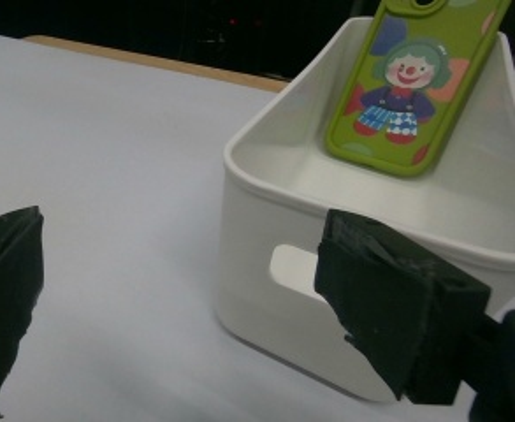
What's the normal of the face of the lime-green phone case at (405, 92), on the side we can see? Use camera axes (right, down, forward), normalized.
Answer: (-0.27, -0.04, -0.96)
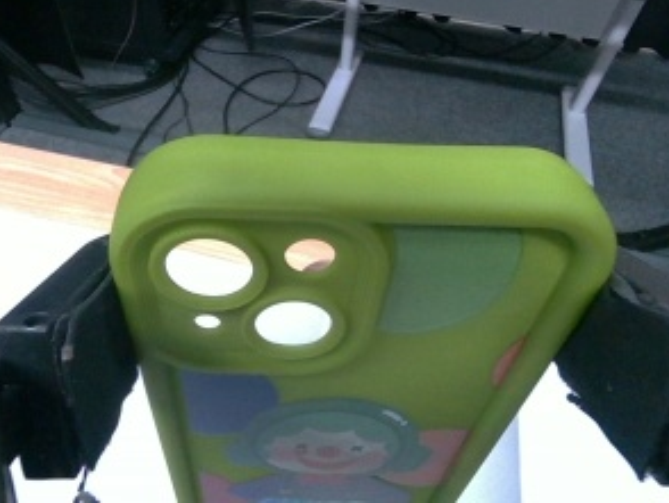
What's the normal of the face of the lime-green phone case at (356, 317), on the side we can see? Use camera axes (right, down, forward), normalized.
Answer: (0.07, 0.65, -0.76)
